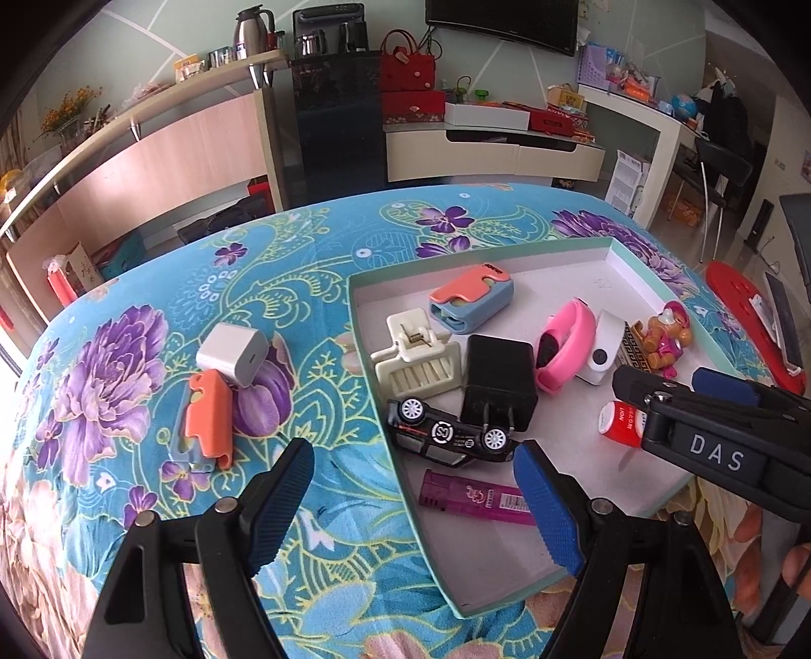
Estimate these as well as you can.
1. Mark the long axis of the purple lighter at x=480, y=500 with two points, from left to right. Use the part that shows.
x=421, y=485 and x=539, y=512
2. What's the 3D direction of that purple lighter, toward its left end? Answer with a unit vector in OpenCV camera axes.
(-0.95, -0.20, 0.24)
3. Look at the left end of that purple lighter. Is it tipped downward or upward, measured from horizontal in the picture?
Up.
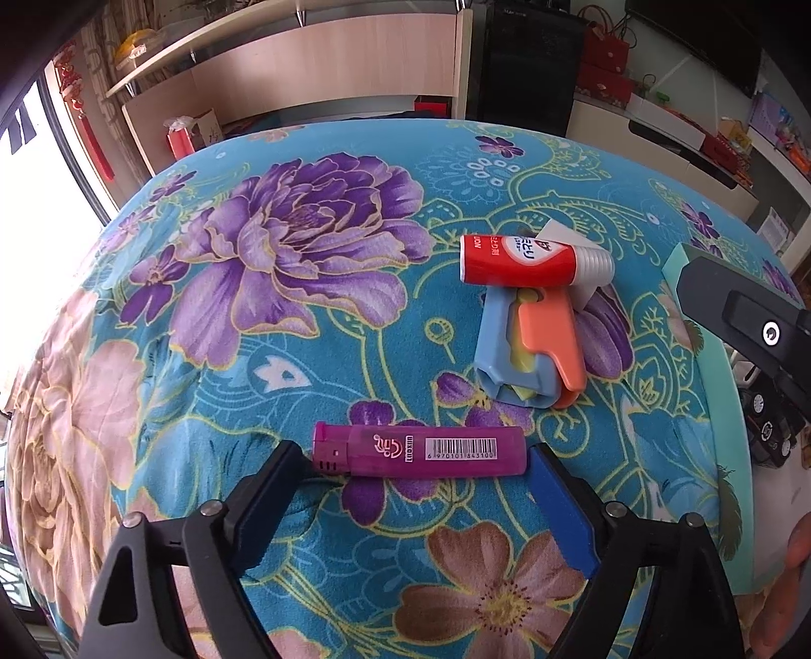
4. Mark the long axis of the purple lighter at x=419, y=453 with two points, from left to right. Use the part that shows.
x=312, y=450 and x=526, y=448
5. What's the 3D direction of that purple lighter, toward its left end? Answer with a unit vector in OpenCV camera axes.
(-1.00, -0.01, 0.00)
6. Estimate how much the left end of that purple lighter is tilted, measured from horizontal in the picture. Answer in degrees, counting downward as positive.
1
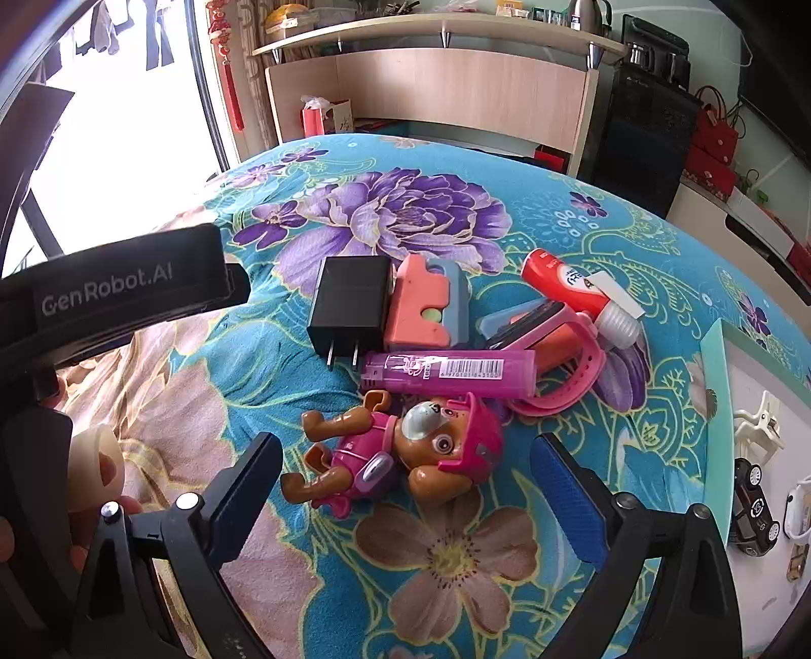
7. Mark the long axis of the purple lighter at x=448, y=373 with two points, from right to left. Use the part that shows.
x=535, y=374 and x=360, y=371
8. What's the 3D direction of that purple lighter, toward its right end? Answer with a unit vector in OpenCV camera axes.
(0.87, -0.05, -0.49)
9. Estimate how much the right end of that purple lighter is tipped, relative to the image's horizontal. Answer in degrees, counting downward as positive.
1
